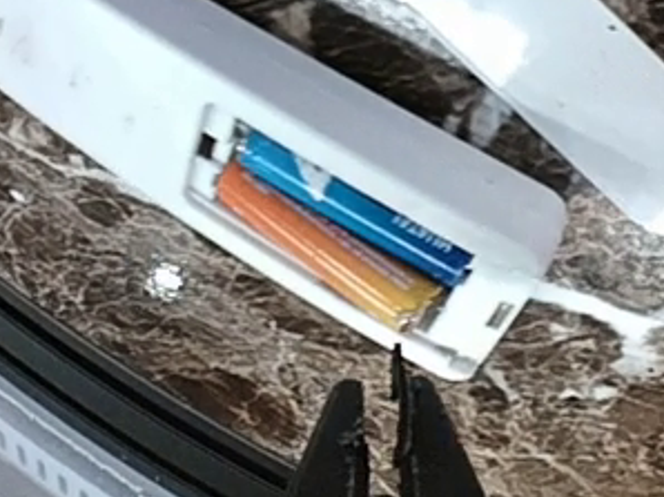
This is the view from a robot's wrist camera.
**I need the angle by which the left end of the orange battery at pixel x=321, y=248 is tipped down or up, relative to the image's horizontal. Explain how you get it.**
Ends: left x=219, y=177; right x=425, y=315
Result: up by 34°

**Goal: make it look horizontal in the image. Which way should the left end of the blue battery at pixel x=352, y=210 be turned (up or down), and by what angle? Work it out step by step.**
Ends: left x=240, y=146; right x=466, y=272
Result: turn it down by 29°

